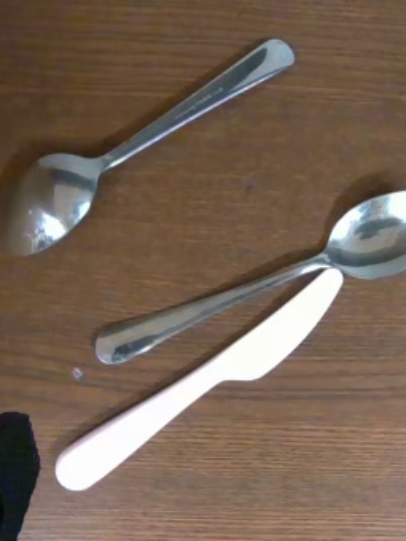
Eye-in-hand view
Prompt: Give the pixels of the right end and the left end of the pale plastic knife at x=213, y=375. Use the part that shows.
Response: x=349, y=285 and x=56, y=477

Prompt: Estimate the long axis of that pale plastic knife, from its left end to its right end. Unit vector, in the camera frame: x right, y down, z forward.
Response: x=0.84, y=-0.54, z=-0.07

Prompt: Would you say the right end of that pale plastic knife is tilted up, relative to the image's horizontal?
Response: Yes.

